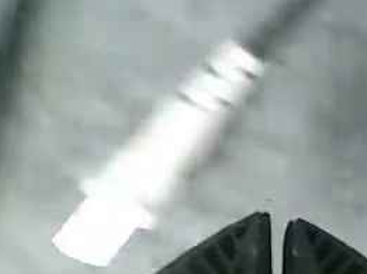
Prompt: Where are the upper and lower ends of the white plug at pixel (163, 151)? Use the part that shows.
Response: (250, 52) and (70, 258)

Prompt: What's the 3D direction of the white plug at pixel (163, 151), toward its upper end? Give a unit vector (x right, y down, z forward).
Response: [0.61, -0.71, -0.35]

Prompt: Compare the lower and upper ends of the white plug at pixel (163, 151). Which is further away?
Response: Lower.

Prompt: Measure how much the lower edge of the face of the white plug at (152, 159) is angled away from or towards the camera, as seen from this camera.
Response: Away by 22°.

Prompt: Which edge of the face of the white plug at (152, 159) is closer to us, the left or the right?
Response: Right.

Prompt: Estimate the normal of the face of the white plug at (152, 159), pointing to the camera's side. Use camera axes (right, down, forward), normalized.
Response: [-0.16, 0.33, -0.93]

